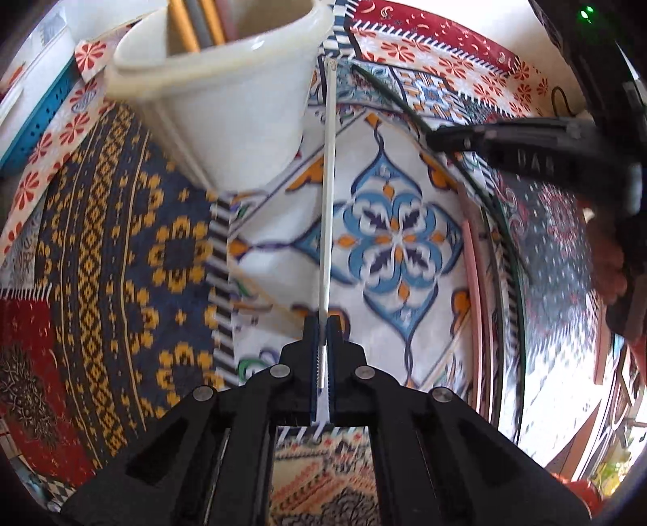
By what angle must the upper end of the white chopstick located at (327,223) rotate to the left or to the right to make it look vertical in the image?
Turn it 2° left.
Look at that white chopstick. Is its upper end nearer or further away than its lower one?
Further away.
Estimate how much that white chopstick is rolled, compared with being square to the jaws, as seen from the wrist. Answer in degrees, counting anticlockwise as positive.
-2
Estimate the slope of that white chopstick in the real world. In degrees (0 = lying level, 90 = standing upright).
3°.
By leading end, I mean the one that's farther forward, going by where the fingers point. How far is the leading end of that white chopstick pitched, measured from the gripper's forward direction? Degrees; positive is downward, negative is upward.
-61
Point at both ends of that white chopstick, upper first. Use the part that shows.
(332,58) and (320,389)
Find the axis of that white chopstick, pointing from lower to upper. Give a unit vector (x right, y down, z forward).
(0.04, -0.97, 0.23)
